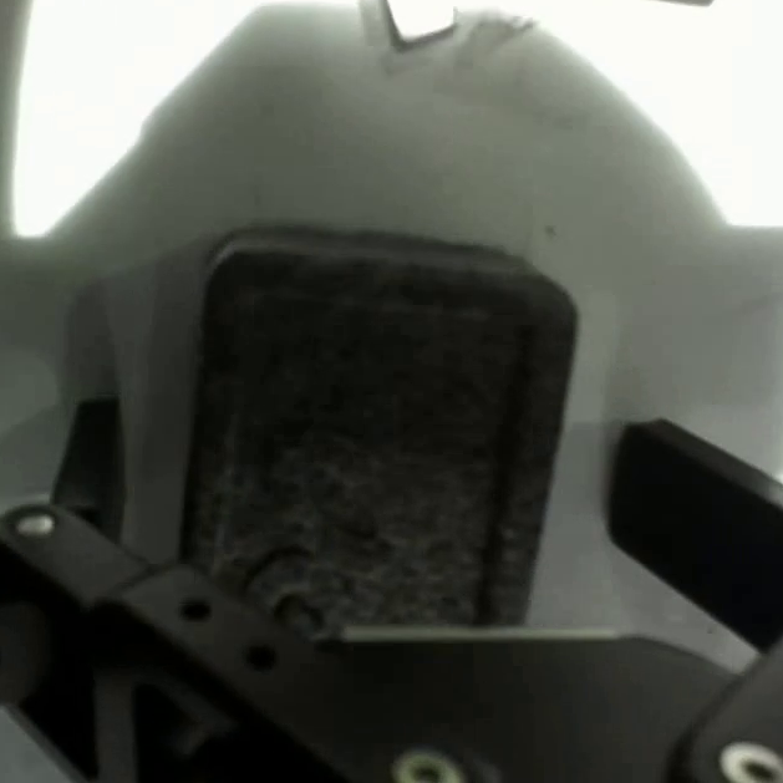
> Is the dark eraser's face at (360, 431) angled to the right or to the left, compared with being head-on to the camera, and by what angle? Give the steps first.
Normal (right, down, forward): x=0.10, y=0.26, z=-0.96
Result: 4° right
